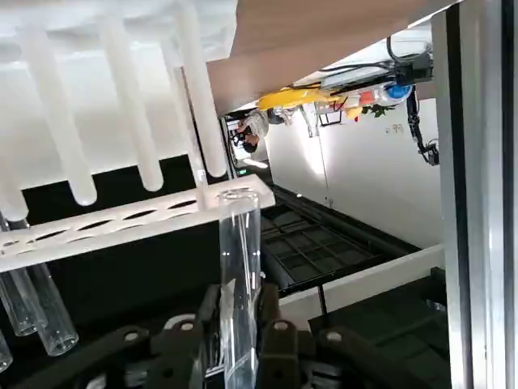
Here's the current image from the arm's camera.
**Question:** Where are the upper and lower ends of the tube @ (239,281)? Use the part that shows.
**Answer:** (239,189) and (238,388)

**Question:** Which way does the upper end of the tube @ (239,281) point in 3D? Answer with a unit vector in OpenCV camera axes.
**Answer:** (0.01, -1.00, -0.03)

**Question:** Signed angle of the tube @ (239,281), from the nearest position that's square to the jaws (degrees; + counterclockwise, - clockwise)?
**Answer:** -1

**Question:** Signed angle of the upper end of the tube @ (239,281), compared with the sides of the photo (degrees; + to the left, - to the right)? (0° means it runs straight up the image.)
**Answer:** -1

